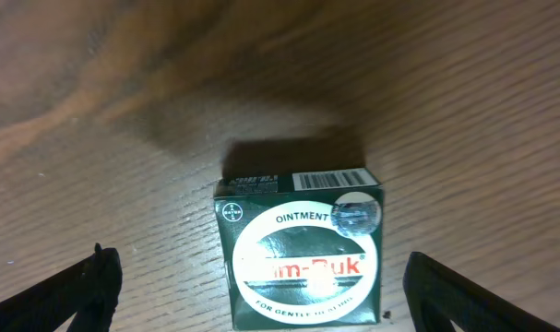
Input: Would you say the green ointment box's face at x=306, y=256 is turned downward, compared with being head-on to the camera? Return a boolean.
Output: true
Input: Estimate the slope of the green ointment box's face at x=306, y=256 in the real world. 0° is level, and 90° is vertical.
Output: 2°
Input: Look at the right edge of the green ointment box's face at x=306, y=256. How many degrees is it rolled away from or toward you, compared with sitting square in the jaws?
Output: toward by 3°
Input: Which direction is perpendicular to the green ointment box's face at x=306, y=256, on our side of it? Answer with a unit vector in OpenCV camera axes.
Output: [0.00, 0.26, -0.97]
